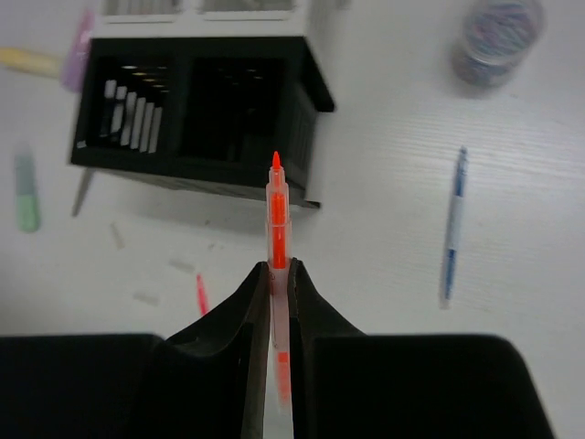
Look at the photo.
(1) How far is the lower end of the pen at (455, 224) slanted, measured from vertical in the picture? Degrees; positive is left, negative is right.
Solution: 7
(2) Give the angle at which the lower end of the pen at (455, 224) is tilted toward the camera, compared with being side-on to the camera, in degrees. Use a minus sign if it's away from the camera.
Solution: 5
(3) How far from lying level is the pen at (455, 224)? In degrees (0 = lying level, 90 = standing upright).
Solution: 1°
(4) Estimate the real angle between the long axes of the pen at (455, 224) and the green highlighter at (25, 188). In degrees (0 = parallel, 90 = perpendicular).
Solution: 20°
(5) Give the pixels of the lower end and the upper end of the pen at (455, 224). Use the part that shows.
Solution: (446, 300) and (463, 147)
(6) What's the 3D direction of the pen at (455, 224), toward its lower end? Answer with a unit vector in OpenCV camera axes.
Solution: [-0.13, 0.99, -0.04]
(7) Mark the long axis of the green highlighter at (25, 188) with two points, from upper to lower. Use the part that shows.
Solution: (23, 143) and (28, 232)
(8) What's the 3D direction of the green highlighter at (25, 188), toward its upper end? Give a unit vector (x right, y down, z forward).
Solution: [-0.19, -0.97, 0.18]
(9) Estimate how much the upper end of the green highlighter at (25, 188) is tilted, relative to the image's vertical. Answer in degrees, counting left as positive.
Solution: 3
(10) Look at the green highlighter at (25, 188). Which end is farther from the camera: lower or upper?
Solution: upper
